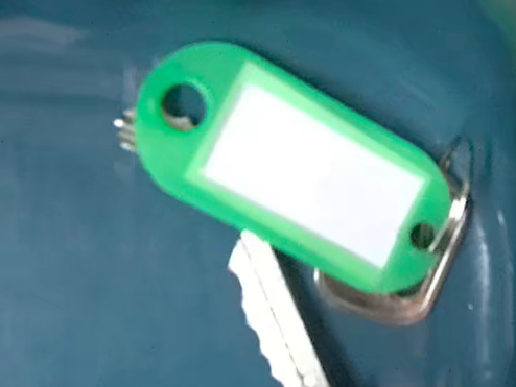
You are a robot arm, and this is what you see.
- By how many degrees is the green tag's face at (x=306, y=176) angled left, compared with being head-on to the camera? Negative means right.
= -5
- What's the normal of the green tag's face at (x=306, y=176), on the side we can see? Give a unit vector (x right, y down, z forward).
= (0.02, 0.13, -0.99)
